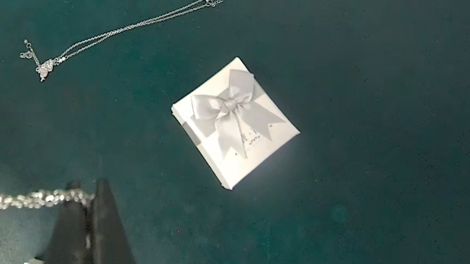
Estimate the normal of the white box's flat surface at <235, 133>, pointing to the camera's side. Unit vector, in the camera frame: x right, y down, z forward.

x=0.28, y=-0.11, z=-0.95

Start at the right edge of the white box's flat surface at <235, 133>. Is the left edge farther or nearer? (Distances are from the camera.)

Nearer

